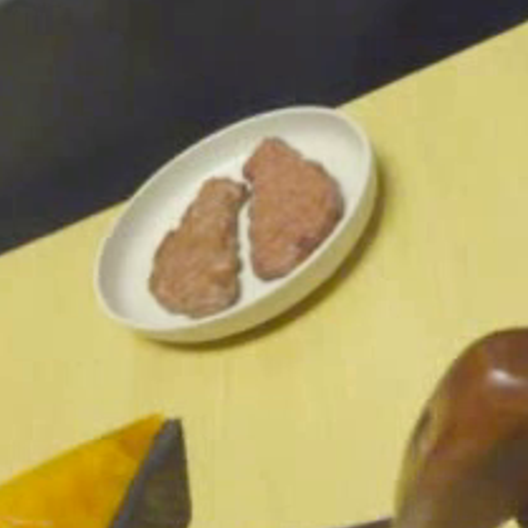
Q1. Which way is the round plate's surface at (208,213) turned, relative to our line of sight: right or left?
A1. left

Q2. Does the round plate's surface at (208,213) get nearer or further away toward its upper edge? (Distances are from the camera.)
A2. further away

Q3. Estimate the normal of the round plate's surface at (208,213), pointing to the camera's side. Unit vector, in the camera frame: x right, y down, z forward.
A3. (-0.51, -0.61, -0.61)

